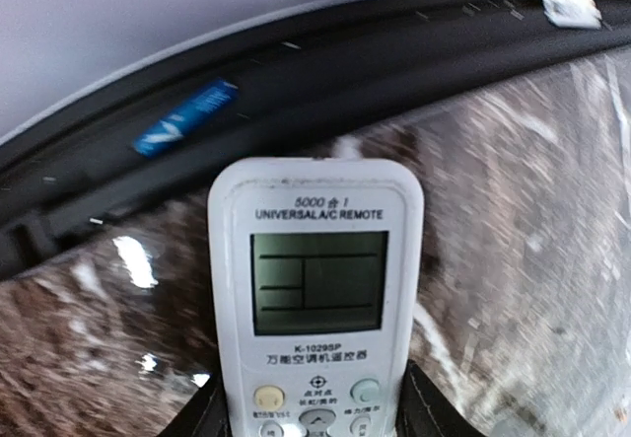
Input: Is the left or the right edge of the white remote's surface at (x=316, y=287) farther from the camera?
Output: Right.
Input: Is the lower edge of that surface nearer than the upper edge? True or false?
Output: False.
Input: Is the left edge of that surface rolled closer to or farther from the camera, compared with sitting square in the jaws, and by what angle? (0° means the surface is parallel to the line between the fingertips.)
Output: 9° closer.
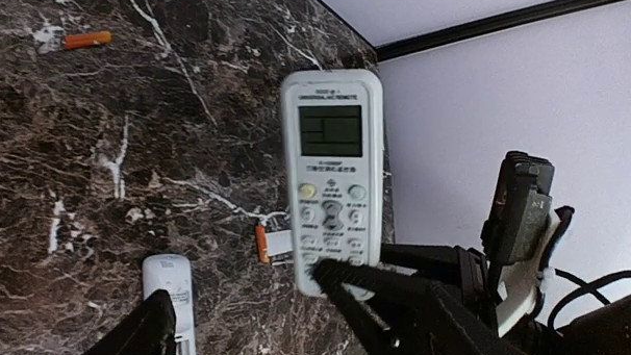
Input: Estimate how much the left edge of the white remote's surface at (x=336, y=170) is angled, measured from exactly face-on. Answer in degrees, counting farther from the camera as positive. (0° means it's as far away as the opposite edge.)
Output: 7
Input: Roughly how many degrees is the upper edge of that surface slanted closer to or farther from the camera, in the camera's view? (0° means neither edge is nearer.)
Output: 22° closer.
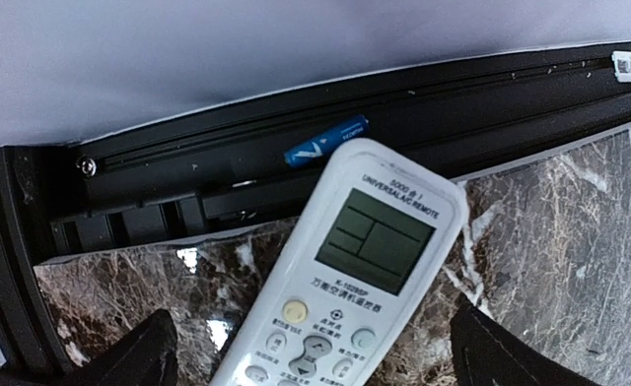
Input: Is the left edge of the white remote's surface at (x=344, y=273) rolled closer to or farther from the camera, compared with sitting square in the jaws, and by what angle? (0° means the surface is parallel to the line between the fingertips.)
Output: 2° closer.
